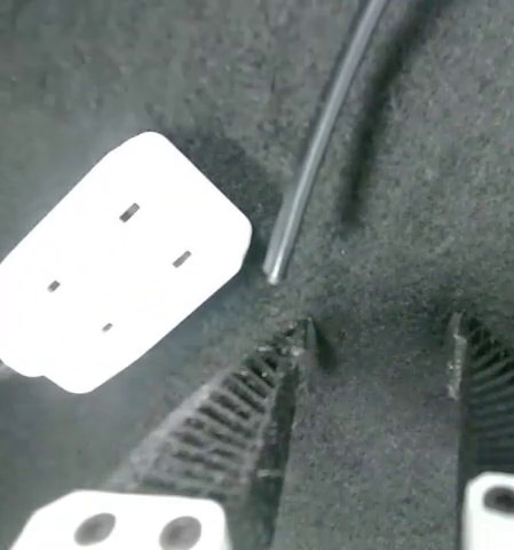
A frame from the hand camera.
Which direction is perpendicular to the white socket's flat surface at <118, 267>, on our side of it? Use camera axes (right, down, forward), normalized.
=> x=-0.15, y=0.30, z=-0.94
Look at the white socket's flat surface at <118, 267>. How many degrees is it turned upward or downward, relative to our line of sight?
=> 18 degrees down
